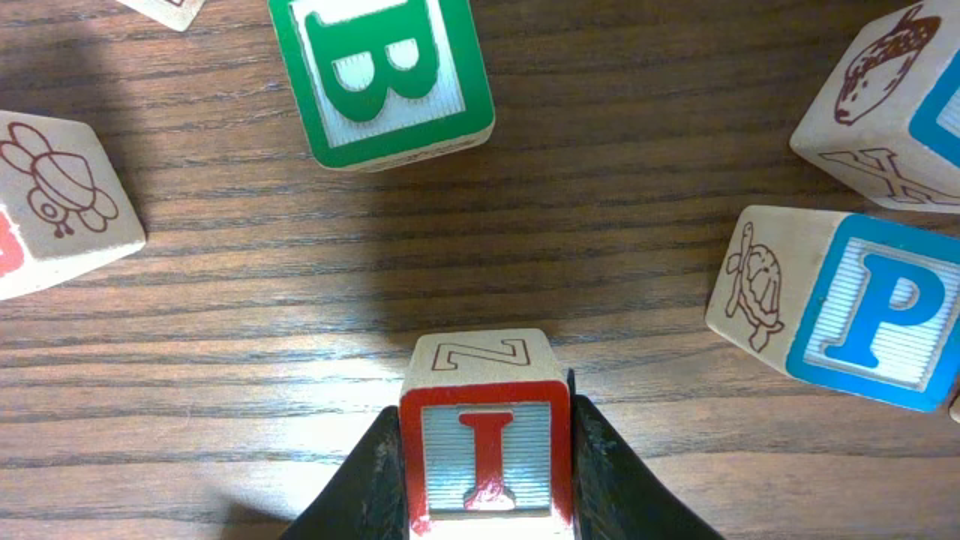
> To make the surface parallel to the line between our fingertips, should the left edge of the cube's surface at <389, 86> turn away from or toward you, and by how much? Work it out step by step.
Normal (right, down, forward): [0.01, 0.21, -0.98]
Line between the fingertips: [1.00, 0.01, 0.00]
Result: 0 degrees
